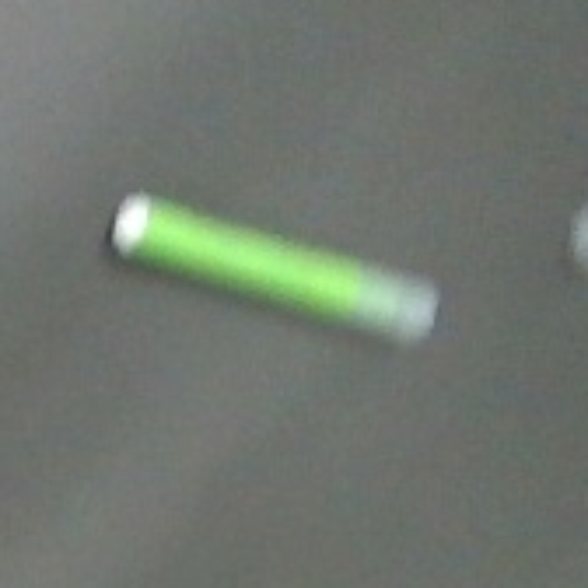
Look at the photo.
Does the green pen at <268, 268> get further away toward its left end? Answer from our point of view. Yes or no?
No.
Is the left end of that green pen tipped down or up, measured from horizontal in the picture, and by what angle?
Up by 17 deg.
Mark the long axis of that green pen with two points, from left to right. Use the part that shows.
<113, 219> and <435, 320>
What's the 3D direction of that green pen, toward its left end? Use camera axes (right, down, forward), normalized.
[-0.77, -0.29, -0.56]
